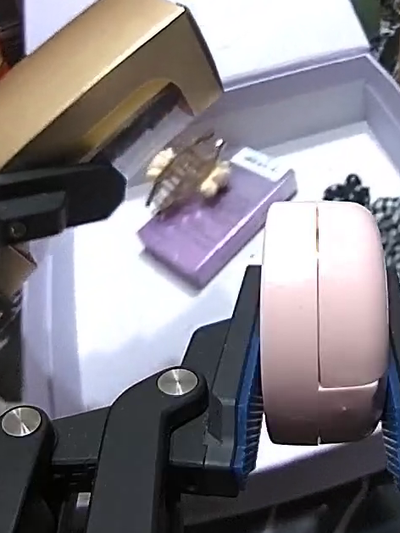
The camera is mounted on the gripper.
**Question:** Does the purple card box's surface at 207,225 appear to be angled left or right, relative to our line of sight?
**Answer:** Left

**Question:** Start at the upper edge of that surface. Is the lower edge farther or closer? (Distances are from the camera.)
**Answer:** Closer

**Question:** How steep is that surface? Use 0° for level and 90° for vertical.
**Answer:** 2°

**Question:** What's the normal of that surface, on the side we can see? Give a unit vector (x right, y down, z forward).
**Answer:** [-0.26, -0.52, -0.81]

